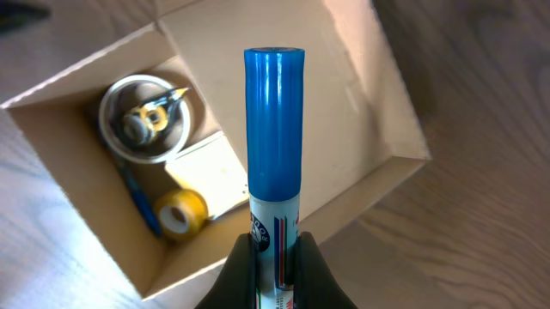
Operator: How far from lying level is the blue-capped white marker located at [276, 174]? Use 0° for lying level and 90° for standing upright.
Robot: 6 deg.
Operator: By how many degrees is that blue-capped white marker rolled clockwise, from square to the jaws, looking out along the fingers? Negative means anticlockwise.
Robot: 1
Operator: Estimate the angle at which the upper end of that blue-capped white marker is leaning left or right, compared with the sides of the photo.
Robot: Right by 1 deg.
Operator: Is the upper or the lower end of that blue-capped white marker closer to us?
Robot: The upper end.
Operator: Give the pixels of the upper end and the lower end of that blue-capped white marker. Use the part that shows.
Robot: [279, 47] and [272, 308]
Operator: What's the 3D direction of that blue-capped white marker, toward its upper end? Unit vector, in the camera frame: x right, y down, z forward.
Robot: (0.02, -0.95, -0.31)
